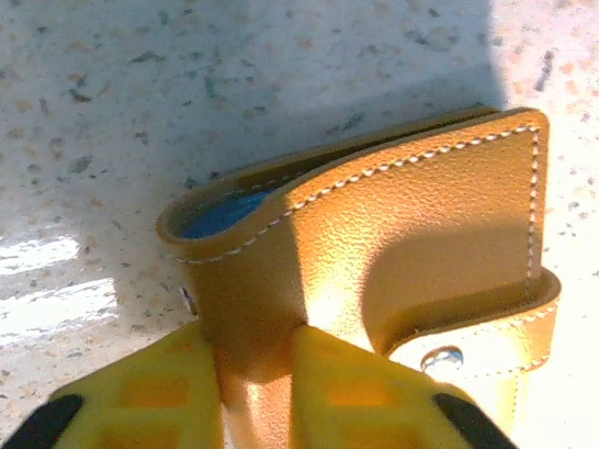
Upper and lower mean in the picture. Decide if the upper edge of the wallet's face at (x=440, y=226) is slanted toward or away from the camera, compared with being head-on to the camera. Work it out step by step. Normal (right, down, forward): (0.26, 0.42, -0.87)
Result: Toward
